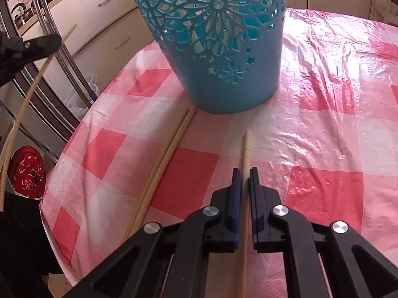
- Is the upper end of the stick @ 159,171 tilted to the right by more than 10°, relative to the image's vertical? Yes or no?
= Yes
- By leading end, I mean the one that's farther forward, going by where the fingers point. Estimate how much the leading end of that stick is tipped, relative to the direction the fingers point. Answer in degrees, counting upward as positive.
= 39
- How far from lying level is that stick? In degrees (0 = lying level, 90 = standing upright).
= 1°
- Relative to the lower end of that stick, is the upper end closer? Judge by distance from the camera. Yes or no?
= No
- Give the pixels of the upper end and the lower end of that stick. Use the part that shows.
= 194,106 and 129,237
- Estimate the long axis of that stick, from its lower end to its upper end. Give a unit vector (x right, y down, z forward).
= [0.40, -0.83, 0.40]
